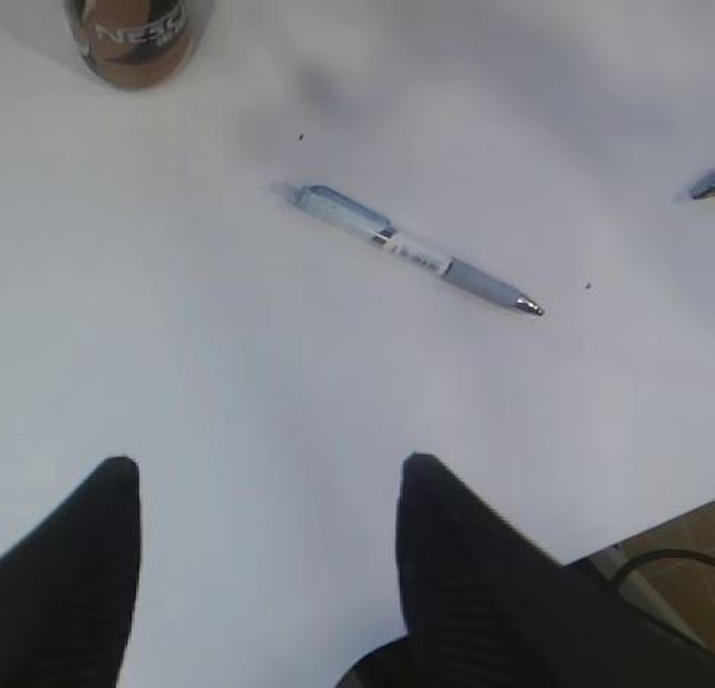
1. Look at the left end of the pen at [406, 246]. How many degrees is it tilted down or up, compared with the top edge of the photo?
27° up
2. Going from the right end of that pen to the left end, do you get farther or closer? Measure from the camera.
Closer
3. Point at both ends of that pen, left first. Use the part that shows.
[280, 181] and [541, 316]
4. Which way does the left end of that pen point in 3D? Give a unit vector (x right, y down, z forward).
x=-0.88, y=-0.45, z=-0.16
